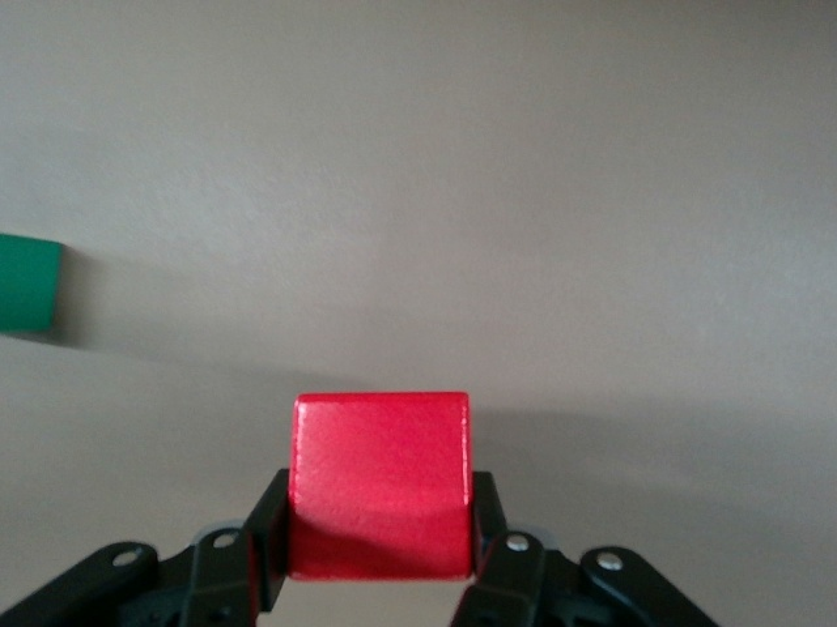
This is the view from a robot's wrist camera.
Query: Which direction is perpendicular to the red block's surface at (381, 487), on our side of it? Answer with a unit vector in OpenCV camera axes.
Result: [-0.03, -0.25, -0.97]
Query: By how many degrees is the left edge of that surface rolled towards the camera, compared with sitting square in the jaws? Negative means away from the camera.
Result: -2
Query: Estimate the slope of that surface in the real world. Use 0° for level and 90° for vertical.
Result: 15 deg
